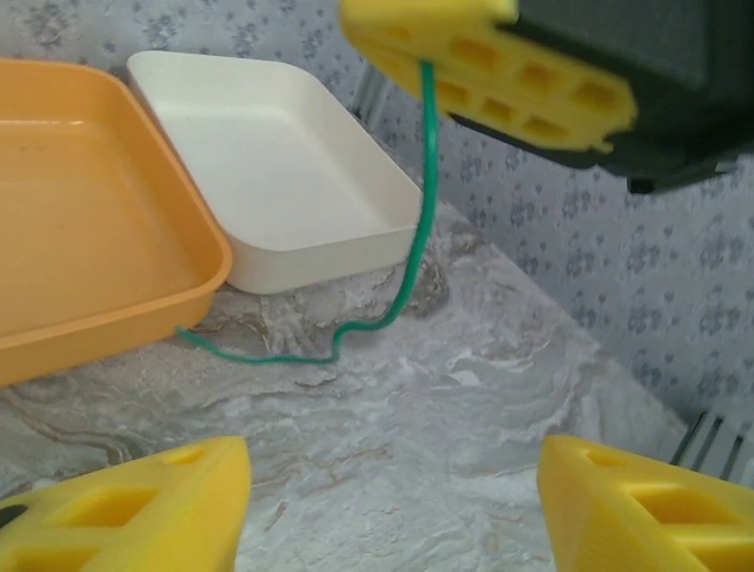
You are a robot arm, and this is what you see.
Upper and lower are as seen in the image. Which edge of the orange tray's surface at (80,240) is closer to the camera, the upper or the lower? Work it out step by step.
Normal (right, down, forward): [0.33, -0.66, -0.68]
Result: Lower

